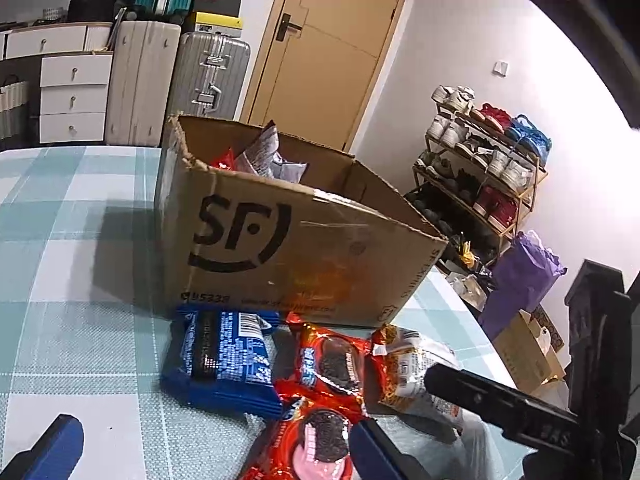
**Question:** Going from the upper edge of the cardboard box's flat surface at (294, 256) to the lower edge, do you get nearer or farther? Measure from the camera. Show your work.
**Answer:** Normal (right, down, forward): x=0.34, y=0.55, z=-0.76
Result: farther

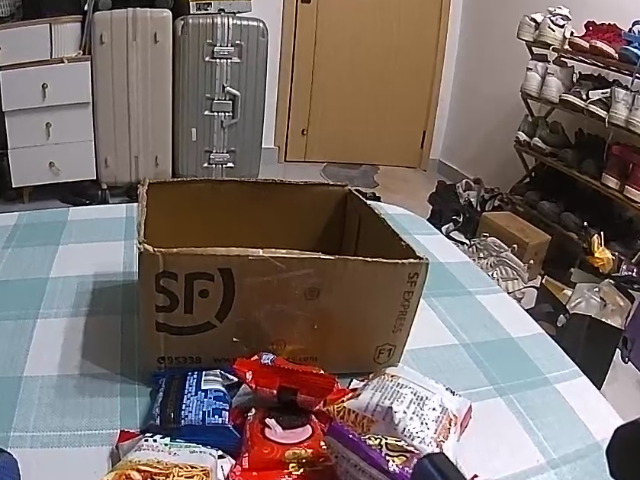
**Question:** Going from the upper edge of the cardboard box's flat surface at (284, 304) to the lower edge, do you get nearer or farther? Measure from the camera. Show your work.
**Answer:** Normal (right, down, forward): x=0.25, y=0.42, z=-0.87
Result: farther

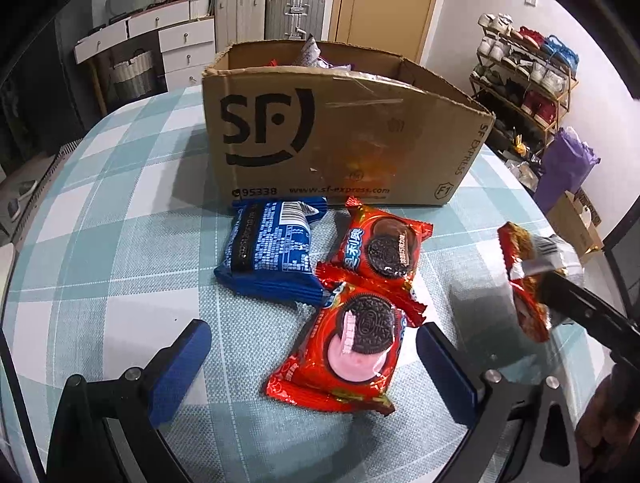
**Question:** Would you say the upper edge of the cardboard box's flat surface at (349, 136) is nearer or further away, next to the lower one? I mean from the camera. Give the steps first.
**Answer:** Normal (right, down, forward): x=0.15, y=0.80, z=-0.58
Result: nearer

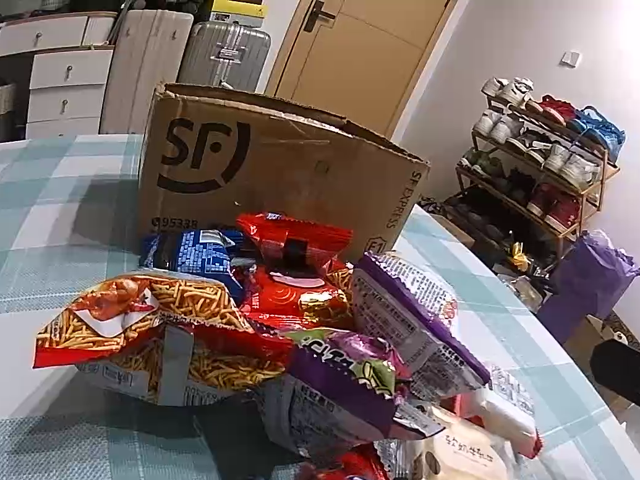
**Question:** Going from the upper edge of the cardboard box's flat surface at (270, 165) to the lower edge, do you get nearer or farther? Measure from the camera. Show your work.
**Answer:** Normal (right, down, forward): x=0.31, y=0.46, z=-0.83
Result: farther

